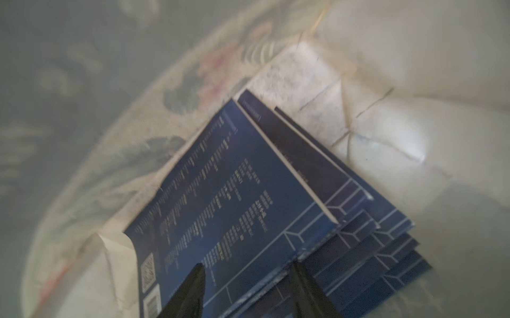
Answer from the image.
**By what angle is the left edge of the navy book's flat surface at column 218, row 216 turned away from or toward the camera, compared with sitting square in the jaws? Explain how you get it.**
Normal (right, down, forward): [-0.49, -0.28, -0.82]
Line between the fingertips: [1.00, 0.01, 0.03]
Result: 31 deg away

